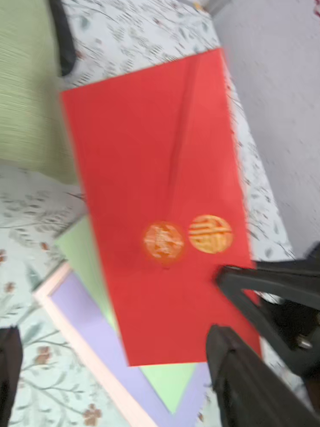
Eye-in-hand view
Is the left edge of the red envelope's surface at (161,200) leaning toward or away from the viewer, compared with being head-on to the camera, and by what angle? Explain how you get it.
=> Normal (right, down, forward): (-0.13, 0.29, -0.95)
Result: Away from the viewer by 7 degrees.
